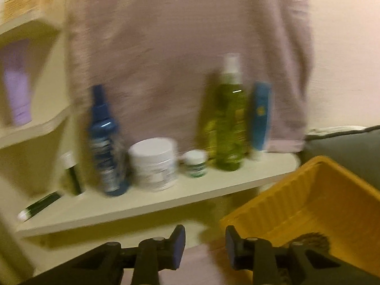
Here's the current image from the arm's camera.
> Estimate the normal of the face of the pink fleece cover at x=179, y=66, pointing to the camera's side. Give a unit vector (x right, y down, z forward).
(0.30, 0.34, -0.89)
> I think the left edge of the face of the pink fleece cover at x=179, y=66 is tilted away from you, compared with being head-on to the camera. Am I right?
No.
